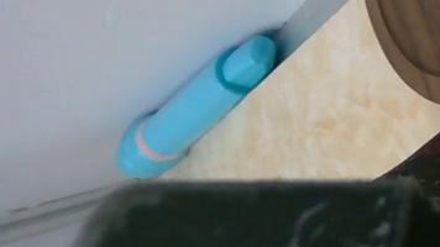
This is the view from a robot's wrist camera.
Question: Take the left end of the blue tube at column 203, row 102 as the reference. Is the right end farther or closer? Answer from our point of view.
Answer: closer

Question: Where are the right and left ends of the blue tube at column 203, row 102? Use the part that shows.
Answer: column 271, row 40 and column 123, row 173

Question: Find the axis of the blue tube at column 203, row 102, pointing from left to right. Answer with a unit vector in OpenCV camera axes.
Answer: [0.35, -0.31, -0.88]

